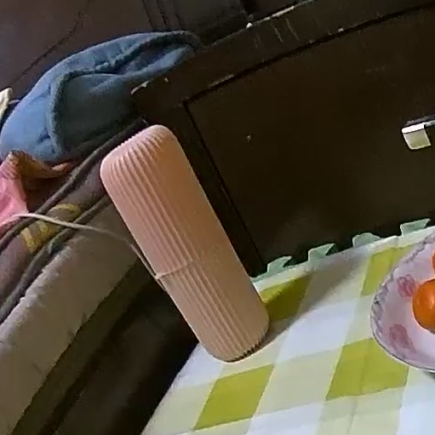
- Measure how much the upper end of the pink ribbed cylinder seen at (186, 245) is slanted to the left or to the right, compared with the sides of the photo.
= Left by 29°.
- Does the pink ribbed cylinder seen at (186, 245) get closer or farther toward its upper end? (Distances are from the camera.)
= Closer.
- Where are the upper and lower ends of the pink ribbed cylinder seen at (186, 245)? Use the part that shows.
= (129, 137) and (248, 352)
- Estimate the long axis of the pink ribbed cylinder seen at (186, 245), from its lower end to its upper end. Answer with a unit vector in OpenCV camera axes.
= x=-0.46, y=-0.84, z=-0.28
